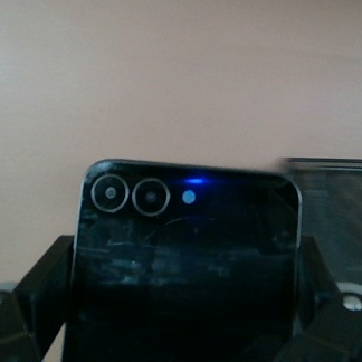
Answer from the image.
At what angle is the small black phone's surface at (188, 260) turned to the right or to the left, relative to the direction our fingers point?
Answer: 0 degrees
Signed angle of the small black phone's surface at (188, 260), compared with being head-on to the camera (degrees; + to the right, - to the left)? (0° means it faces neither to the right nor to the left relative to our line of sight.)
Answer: -4
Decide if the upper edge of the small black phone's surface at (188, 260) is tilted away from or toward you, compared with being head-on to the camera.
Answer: toward
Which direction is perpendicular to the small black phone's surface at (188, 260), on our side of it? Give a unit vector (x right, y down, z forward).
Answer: x=-0.09, y=0.07, z=-0.99
